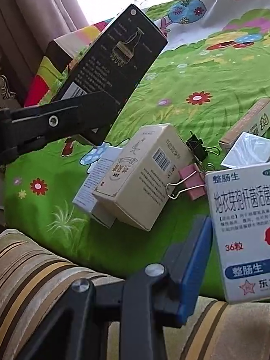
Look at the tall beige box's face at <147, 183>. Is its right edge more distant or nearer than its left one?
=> More distant.
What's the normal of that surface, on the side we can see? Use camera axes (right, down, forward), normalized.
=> x=0.55, y=0.09, z=-0.83
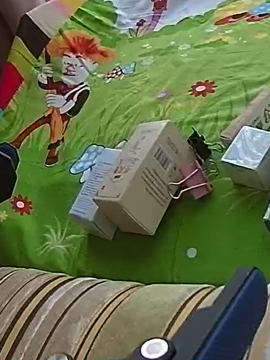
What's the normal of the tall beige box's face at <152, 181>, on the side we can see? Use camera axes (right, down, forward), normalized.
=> x=0.58, y=0.01, z=-0.82
